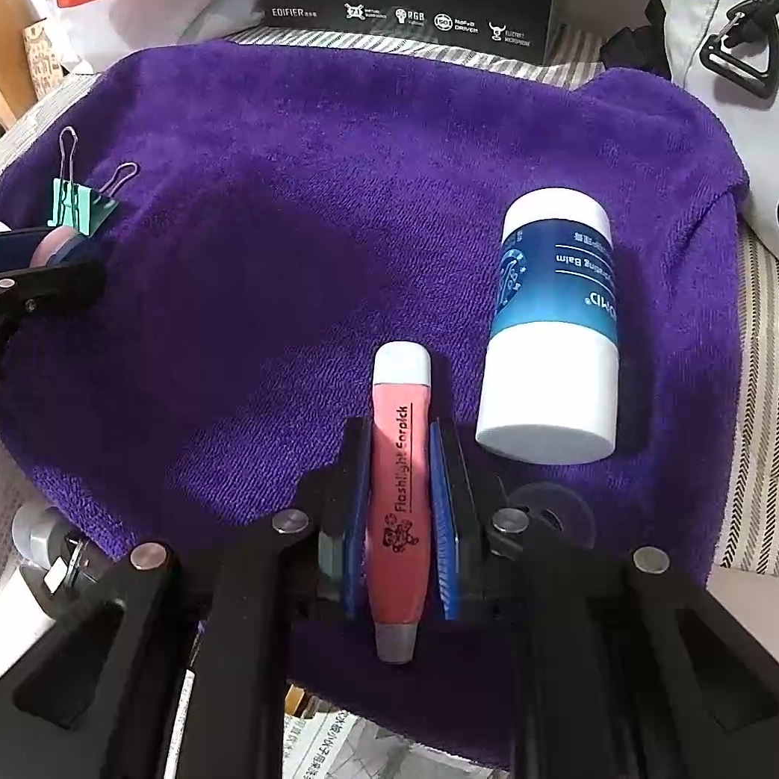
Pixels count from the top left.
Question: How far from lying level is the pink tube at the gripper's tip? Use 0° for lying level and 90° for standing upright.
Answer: 1°

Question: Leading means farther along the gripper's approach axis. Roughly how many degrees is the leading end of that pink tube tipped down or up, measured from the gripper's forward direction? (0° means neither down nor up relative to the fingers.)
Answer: 45° up

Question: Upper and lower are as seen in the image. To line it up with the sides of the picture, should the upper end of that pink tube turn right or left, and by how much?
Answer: turn it 1° left

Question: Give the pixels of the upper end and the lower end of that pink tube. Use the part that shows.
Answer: <401, 341> and <397, 663>

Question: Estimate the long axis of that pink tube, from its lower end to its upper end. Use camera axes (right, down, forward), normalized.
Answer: x=0.02, y=-0.93, z=0.36

